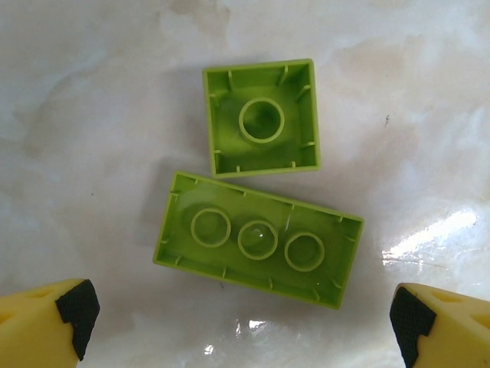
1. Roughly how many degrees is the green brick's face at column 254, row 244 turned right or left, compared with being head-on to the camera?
2 degrees right
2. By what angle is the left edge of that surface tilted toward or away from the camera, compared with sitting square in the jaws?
0 degrees
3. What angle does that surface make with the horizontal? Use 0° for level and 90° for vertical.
1 degree
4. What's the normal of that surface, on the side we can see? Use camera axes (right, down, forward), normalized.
(0.01, 0.03, -1.00)
